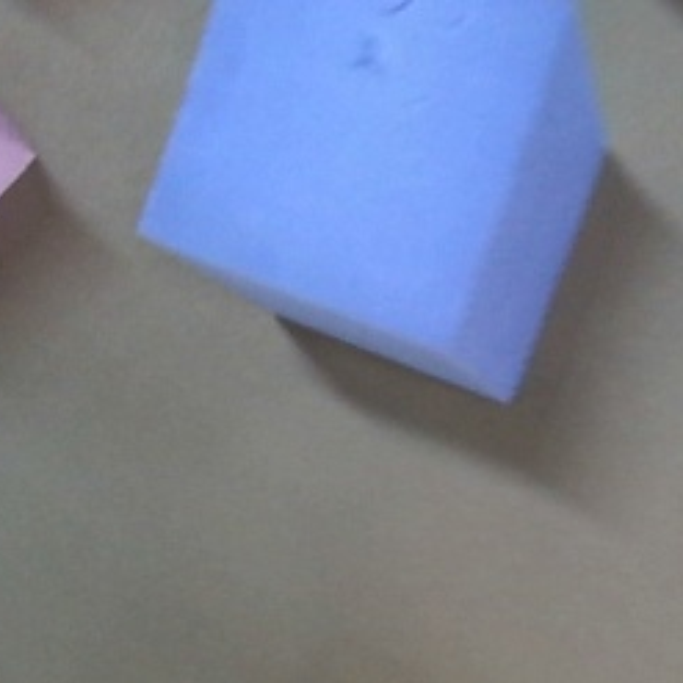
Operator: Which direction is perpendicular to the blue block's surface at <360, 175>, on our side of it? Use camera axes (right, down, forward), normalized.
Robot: x=-0.32, y=-0.19, z=-0.93
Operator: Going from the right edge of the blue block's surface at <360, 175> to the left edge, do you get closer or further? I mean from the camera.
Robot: further
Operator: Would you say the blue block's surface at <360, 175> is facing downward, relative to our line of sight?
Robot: no
